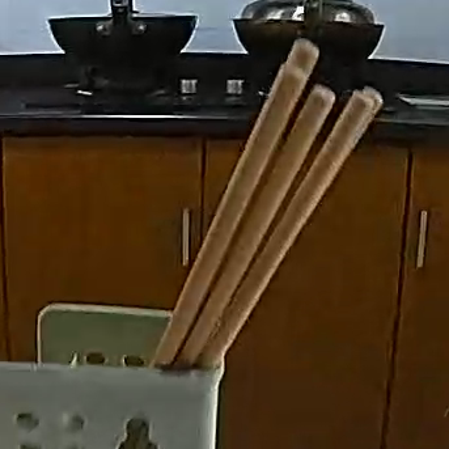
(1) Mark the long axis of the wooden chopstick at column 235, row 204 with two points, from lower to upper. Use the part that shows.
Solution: column 160, row 369 and column 309, row 41
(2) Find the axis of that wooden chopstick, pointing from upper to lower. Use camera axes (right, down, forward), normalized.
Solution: [-0.34, 0.76, 0.55]
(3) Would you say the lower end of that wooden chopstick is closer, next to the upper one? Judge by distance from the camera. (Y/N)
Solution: N
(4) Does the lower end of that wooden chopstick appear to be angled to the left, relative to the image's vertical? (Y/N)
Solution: Y
